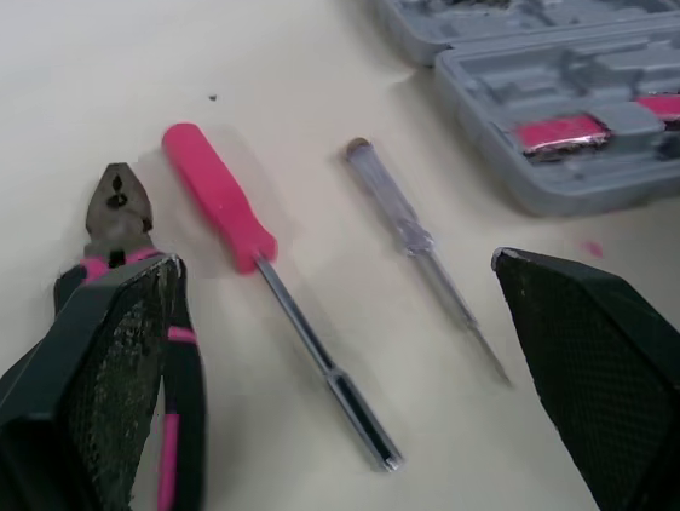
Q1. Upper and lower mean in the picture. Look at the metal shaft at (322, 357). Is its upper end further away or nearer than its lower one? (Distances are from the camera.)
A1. Further away.

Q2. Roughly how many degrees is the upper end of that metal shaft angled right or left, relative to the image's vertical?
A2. Left by 33°.

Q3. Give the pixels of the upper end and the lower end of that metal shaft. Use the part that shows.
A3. (258, 257) and (395, 469)

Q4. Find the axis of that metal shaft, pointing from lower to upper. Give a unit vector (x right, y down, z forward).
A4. (-0.55, -0.72, 0.42)

